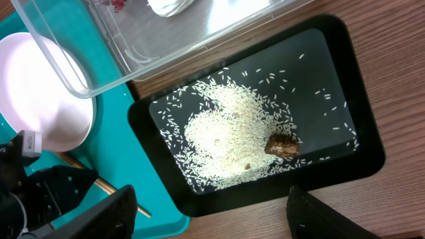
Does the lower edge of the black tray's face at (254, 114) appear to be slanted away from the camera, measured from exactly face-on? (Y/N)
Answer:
Y
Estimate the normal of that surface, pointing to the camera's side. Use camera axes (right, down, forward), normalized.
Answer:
(-0.21, 0.31, -0.93)
